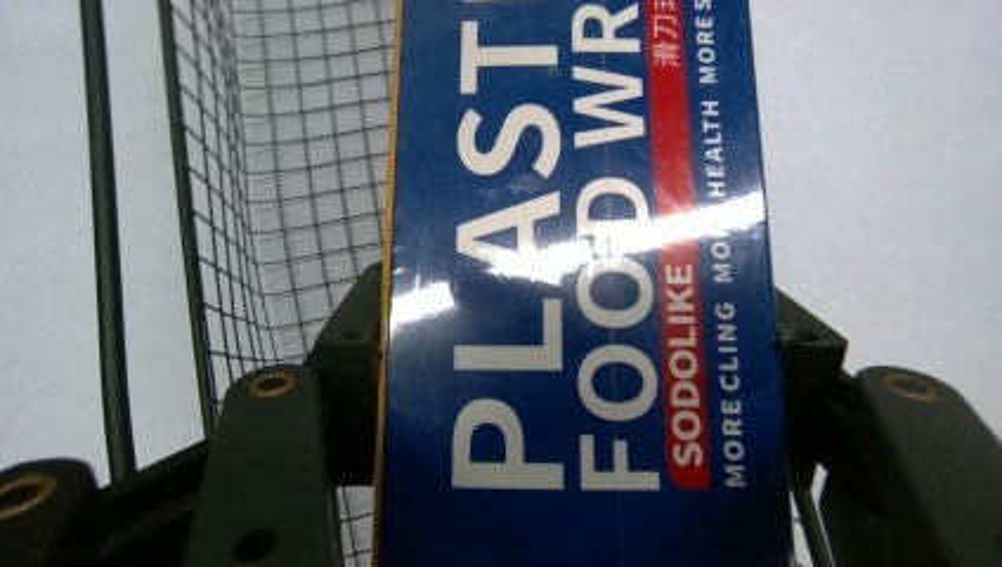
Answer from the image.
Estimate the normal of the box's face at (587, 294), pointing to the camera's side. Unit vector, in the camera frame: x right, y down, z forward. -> [-0.04, -0.19, -0.98]
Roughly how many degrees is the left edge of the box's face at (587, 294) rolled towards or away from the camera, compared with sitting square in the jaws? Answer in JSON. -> {"direction": "away", "degrees": 2}
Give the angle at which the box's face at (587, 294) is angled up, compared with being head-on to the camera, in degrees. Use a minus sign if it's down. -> 10
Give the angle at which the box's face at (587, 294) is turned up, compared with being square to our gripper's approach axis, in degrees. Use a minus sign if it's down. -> 29
